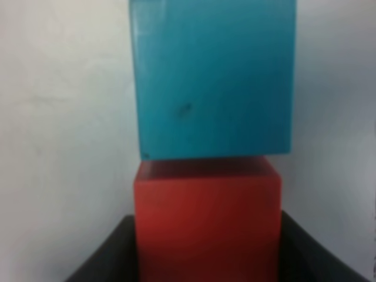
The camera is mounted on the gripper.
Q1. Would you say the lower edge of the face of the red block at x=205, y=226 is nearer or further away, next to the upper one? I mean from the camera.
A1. further away

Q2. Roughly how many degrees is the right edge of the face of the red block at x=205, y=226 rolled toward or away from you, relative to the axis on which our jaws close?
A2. away from me by 2°

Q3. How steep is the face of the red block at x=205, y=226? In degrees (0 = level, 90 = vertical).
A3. 3°

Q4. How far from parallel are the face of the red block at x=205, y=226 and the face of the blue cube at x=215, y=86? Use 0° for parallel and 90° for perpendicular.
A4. 1°

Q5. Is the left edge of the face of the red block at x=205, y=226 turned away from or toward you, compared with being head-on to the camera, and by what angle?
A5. toward me by 5°

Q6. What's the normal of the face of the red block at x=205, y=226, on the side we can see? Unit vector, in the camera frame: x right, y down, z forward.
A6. [0.03, 0.22, -0.98]

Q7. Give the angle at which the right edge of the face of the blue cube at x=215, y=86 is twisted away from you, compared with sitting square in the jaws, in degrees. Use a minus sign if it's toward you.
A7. 3

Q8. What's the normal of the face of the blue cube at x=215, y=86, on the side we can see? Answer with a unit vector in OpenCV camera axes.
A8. [0.06, 0.22, -0.97]

